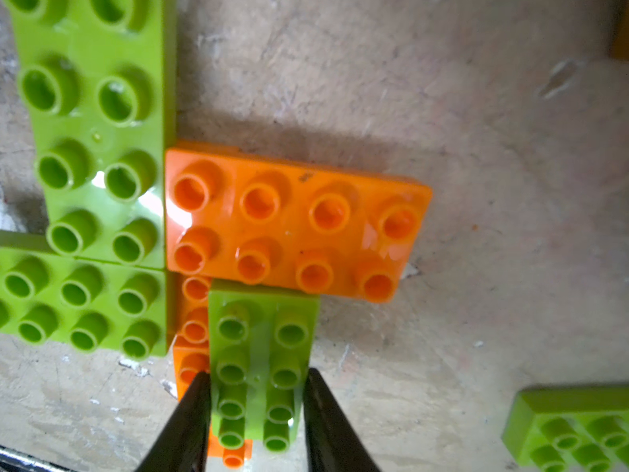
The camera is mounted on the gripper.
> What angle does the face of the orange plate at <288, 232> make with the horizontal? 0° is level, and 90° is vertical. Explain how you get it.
Normal (right, down, forward): (0.12, 0.40, -0.91)
Up: (0.14, 0.42, -0.90)
Result: 2 deg
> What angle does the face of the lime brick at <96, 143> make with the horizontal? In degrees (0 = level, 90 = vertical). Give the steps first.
Normal (right, down, forward): (0.14, 0.41, -0.90)
Up: (0.14, 0.42, -0.90)
Result: 1 deg
